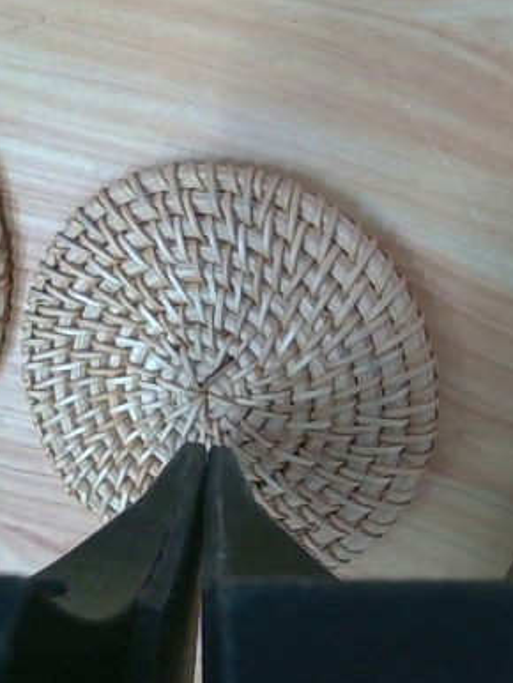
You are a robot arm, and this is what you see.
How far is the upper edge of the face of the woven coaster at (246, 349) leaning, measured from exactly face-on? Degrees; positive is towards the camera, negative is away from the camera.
15
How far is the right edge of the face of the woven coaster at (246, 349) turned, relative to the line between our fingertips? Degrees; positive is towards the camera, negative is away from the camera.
21
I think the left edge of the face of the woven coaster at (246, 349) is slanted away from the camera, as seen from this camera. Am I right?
yes
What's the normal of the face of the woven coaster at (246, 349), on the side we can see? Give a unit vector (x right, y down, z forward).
(-0.34, 0.23, -0.91)
